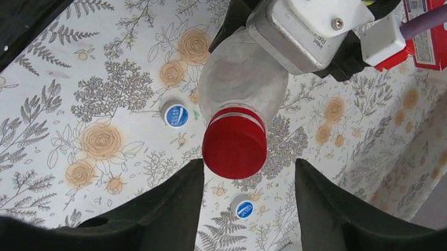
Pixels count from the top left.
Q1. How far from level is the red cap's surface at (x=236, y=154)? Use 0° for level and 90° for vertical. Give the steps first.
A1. Normal (right, down, forward): (0.01, 0.42, -0.91)
Up: (0.38, 0.25, -0.89)
Result: 23 deg.

